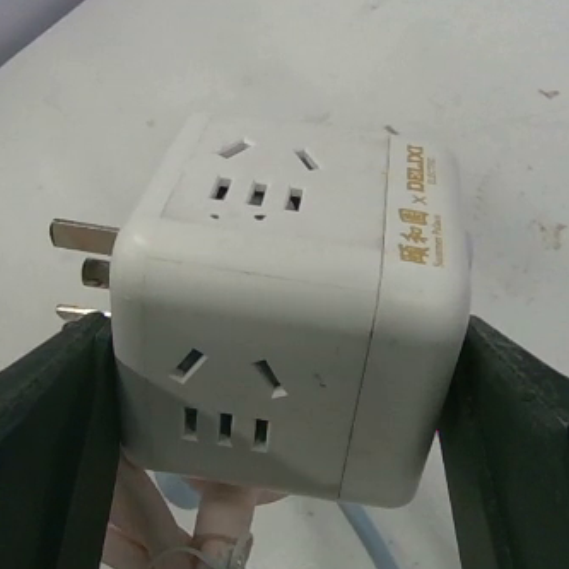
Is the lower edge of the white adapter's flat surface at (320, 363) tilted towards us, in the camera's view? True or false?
false

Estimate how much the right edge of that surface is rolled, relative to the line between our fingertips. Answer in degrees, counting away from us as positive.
-8

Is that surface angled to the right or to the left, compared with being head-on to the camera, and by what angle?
8° to the left

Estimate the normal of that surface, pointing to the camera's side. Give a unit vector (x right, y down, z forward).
x=-0.15, y=0.53, z=-0.83

